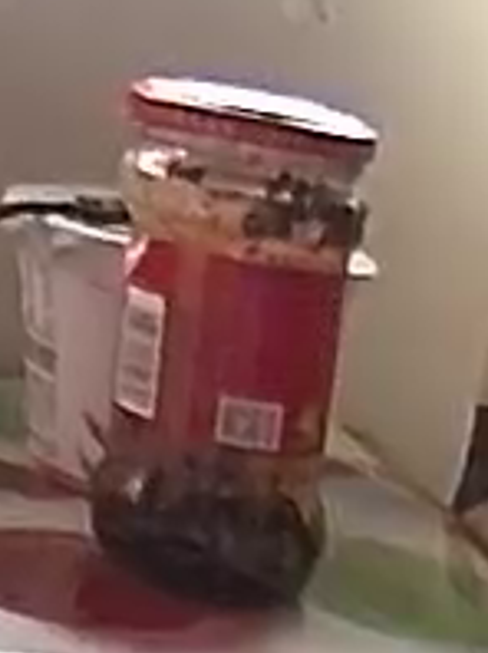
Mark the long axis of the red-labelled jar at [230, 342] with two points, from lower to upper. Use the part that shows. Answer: [195, 598] and [255, 88]
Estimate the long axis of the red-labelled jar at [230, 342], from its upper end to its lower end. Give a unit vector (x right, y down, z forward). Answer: [-0.16, 0.97, 0.17]
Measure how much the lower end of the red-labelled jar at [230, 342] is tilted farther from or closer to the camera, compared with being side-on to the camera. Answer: 11° farther
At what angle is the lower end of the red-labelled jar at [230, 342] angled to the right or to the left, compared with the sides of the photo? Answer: 7° left
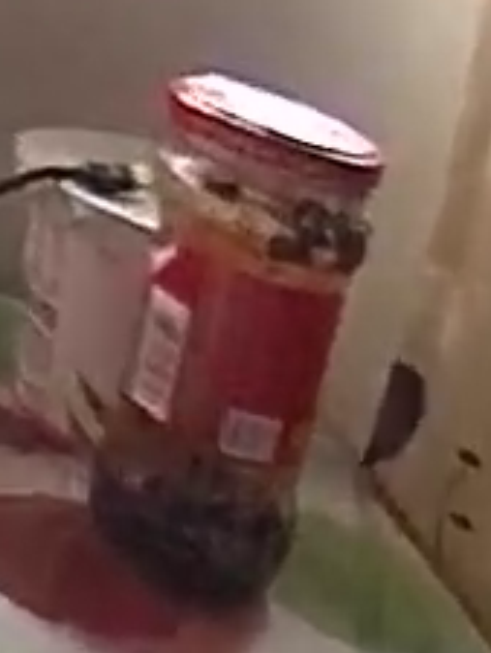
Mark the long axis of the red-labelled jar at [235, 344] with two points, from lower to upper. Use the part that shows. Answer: [181, 594] and [273, 90]
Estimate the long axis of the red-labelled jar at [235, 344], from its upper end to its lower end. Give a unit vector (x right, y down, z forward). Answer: [-0.23, 0.94, 0.26]
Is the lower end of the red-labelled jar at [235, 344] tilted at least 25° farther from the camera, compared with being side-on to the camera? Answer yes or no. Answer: No
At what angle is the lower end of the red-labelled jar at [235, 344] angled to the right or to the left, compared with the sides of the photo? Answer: 10° left
